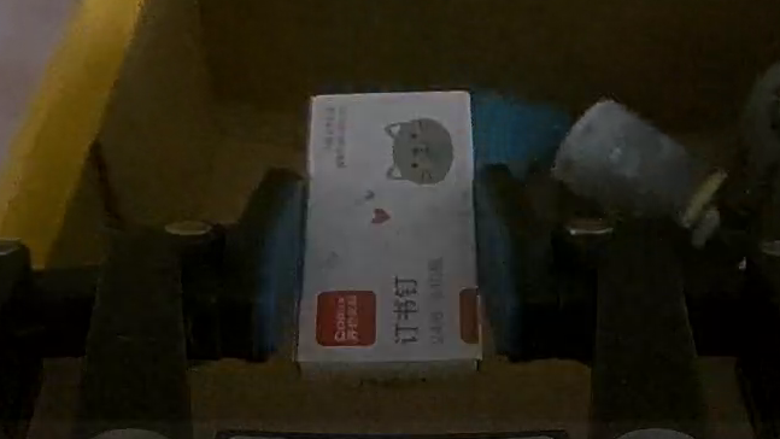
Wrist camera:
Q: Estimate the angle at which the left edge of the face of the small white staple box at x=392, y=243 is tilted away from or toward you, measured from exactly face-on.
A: 1° away from me
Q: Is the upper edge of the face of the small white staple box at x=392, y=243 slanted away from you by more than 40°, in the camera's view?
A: no
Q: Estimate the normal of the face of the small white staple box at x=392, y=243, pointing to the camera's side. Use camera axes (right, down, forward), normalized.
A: [-0.02, -0.52, -0.86]
